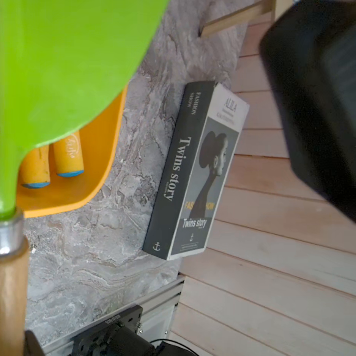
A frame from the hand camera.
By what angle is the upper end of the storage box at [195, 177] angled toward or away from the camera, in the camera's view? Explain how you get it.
Ends: upper [223, 81]; lower [171, 261]
Axis, lower to upper (right, down, forward): x=0.22, y=-0.98, z=0.00
Result: away by 1°
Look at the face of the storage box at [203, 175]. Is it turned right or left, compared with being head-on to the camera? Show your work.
Normal (right, down, forward): x=0.91, y=0.20, z=-0.36
Result: right
